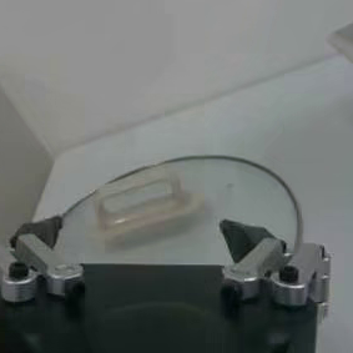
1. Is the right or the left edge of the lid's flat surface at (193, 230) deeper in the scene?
the left edge
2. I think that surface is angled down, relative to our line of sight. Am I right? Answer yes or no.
no
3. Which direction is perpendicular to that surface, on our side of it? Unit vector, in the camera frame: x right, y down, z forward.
[-0.30, -0.80, -0.52]
